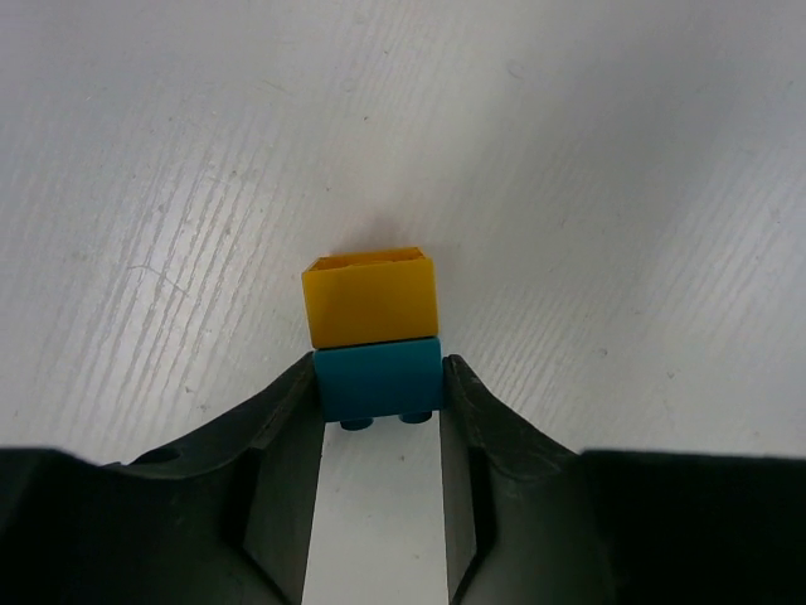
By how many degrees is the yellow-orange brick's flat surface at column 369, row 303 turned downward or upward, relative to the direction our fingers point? Upward by 32°
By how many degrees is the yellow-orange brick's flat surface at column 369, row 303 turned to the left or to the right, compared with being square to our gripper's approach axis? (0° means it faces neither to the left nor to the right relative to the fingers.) To the right by 5°
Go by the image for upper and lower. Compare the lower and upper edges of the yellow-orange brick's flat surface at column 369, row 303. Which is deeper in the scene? The lower edge
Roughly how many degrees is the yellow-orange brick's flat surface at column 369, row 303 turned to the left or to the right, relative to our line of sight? To the right by 1°
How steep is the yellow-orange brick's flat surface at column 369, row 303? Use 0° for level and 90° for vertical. 7°
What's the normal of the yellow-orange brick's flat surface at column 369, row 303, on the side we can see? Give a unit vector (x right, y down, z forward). (0.08, 0.31, -0.95)
